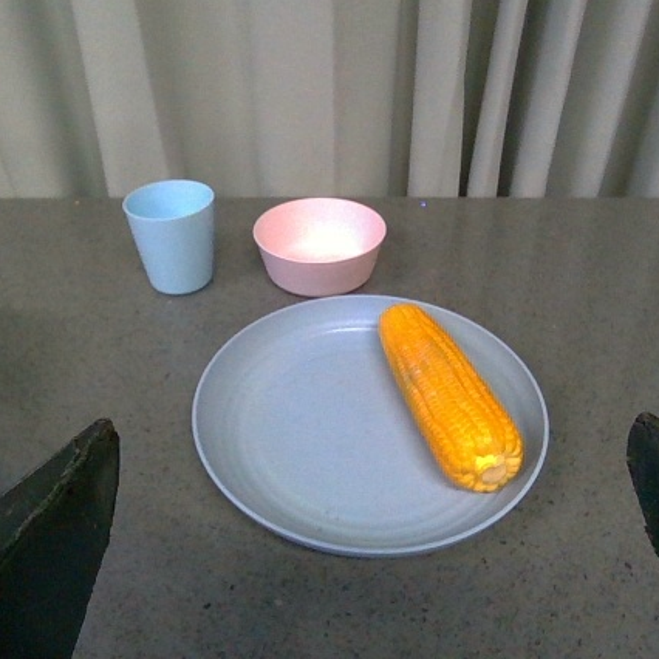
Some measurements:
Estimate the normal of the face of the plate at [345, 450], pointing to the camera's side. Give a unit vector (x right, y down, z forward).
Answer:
[0.00, -0.78, -0.62]
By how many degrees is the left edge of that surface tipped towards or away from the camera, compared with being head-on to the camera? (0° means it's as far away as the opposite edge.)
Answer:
towards by 1°
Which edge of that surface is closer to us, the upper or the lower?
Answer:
lower
